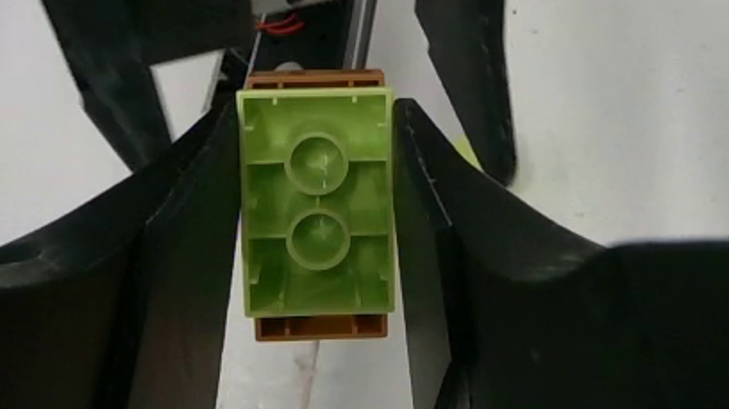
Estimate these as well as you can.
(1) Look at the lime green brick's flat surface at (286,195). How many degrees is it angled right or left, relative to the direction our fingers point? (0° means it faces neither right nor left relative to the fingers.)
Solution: 4° right
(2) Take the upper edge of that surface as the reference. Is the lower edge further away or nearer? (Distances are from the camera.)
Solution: Further away
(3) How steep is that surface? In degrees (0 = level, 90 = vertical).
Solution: 49°
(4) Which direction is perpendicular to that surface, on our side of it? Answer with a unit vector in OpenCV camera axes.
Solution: (0.07, 0.35, -0.93)
